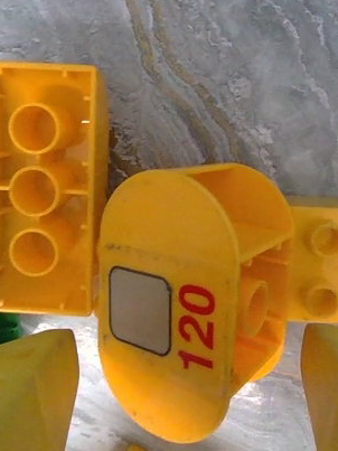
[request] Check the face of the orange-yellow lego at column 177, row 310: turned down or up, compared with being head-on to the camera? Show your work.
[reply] Normal (right, down, forward): x=-0.58, y=0.10, z=-0.81
Result: down
